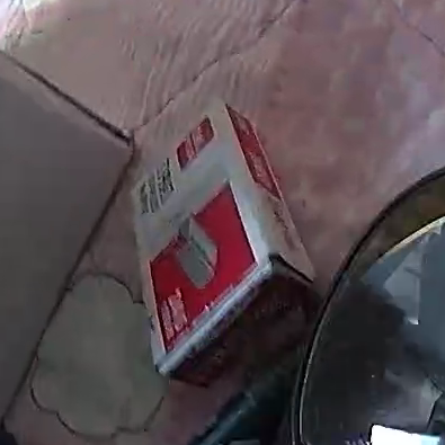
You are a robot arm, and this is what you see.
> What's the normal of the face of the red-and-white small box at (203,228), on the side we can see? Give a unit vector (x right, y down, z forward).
x=-0.72, y=-0.47, z=-0.52
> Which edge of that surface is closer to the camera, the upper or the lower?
the lower edge
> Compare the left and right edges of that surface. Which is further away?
the left edge
